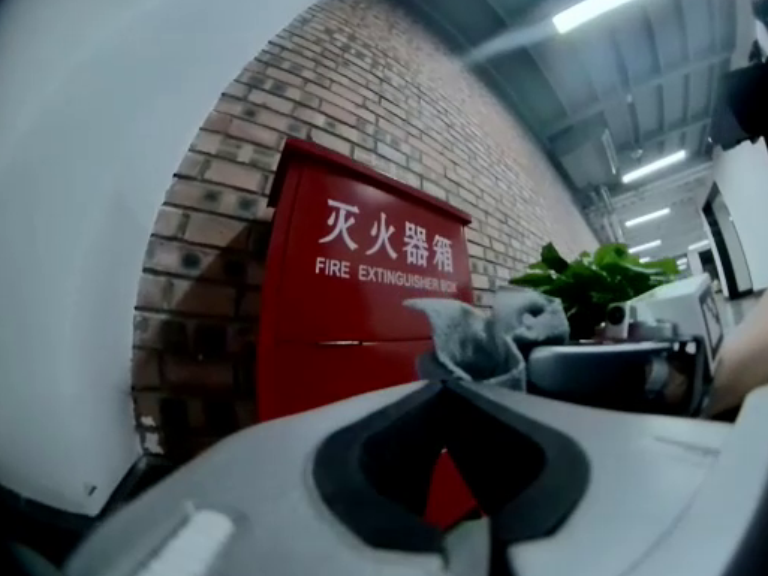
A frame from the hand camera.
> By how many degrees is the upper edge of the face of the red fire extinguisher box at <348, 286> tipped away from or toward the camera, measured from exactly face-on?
11 degrees away.
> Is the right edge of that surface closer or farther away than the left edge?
Farther away.
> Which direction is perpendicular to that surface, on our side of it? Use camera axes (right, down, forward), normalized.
(0.51, -0.18, -0.84)
